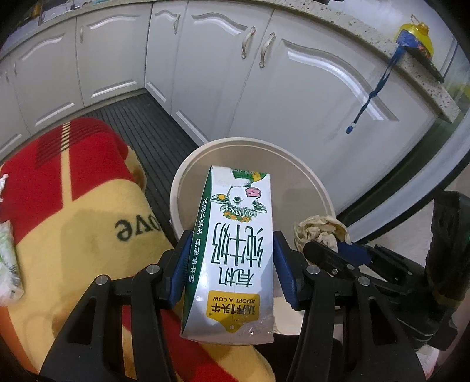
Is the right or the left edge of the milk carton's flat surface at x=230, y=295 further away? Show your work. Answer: Normal (right, down, forward): x=0.18, y=-0.49, z=-0.85
Result: The right edge.
